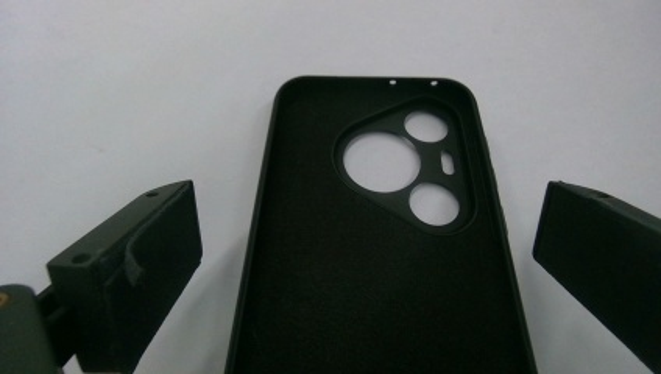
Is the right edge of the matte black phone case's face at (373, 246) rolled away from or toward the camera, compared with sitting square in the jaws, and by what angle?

0°

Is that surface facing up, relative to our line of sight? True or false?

True

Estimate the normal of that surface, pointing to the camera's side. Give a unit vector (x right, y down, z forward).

x=0.00, y=-0.53, z=-0.85

